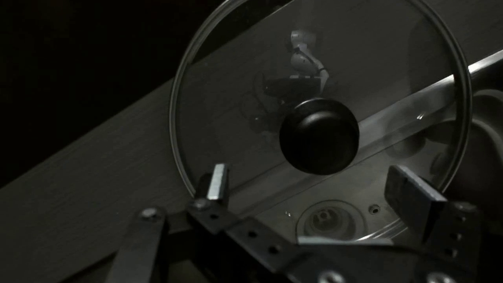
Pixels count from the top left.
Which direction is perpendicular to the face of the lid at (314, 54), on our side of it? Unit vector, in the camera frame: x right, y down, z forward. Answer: (-0.06, 0.28, -0.96)
